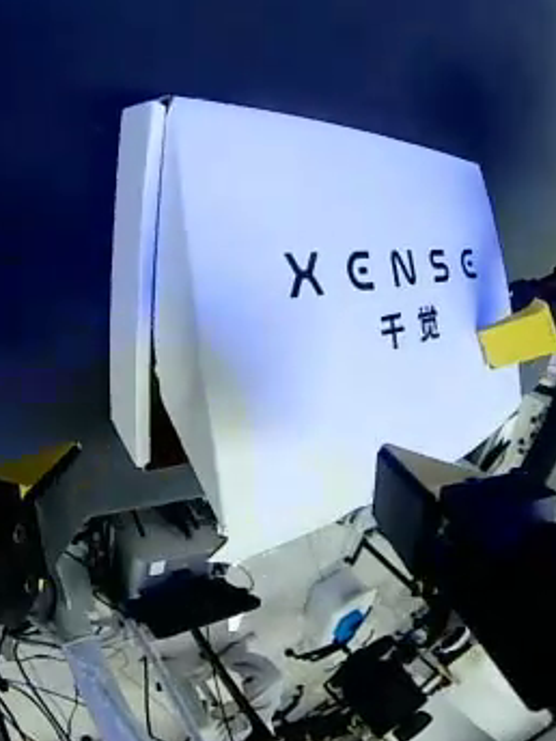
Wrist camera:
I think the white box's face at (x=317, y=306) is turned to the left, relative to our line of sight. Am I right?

no

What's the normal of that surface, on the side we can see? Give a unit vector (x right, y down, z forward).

(0.56, -0.02, -0.83)

